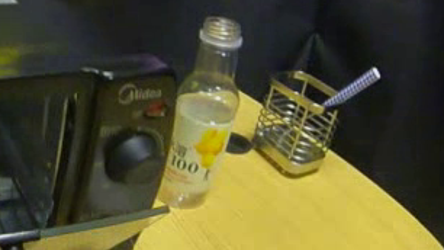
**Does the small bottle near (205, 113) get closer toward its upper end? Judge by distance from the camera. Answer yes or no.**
yes

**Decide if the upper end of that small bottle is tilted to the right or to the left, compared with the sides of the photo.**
right

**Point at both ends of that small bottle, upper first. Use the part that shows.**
(218, 16) and (181, 208)

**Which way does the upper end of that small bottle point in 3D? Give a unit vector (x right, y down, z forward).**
[0.19, -0.95, -0.24]

